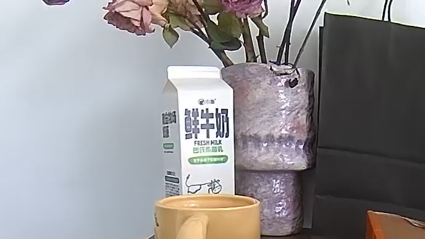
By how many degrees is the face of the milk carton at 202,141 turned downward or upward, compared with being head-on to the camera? 1° upward
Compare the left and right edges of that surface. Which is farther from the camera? The right edge
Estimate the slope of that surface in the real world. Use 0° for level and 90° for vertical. 88°
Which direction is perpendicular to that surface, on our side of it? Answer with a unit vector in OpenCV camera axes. x=0.40, y=-0.06, z=-0.92
